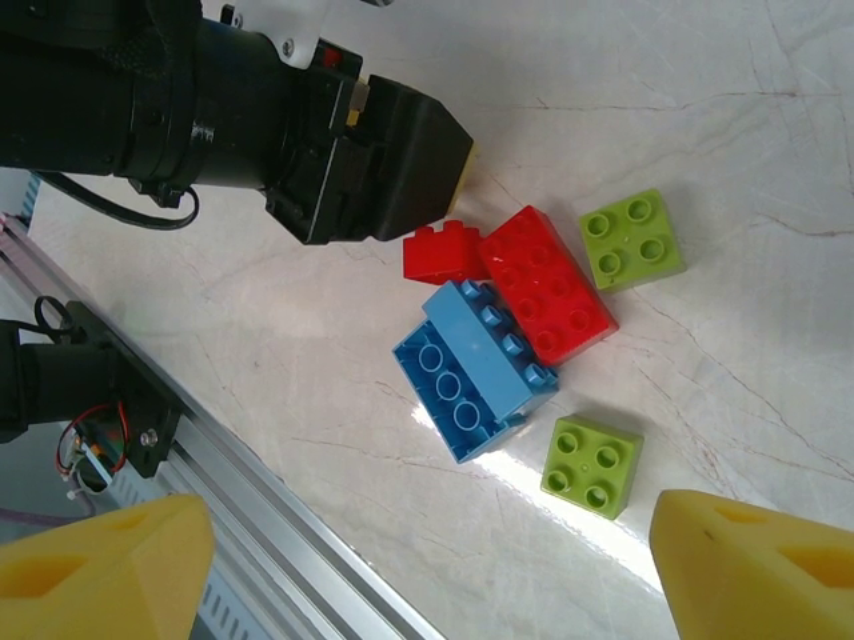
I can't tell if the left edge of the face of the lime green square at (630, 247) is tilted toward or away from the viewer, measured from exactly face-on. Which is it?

Away from the viewer.

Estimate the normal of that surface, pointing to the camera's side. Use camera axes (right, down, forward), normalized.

x=-0.53, y=-0.04, z=-0.85

